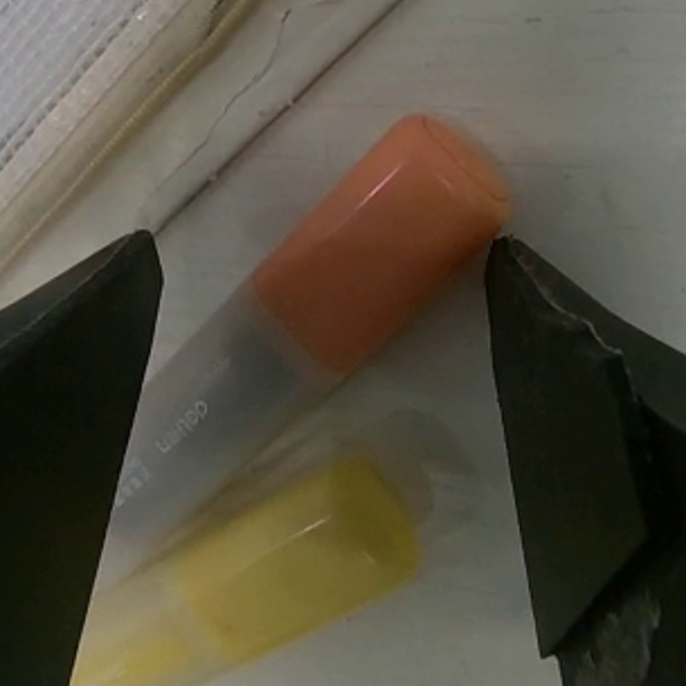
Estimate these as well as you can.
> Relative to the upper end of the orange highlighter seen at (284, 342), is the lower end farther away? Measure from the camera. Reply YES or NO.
YES
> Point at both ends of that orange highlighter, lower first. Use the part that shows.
(73, 563) and (473, 144)
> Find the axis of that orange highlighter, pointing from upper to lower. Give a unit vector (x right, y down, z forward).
(-0.58, 0.57, 0.58)
